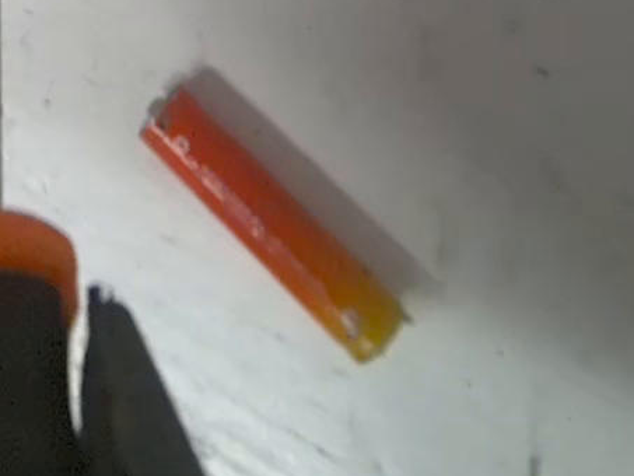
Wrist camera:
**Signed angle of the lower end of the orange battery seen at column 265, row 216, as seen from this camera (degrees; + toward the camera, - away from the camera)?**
-7

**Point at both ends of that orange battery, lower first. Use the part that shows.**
column 389, row 341 and column 156, row 106

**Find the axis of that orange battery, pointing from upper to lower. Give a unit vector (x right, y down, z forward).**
[0.73, 0.66, 0.16]

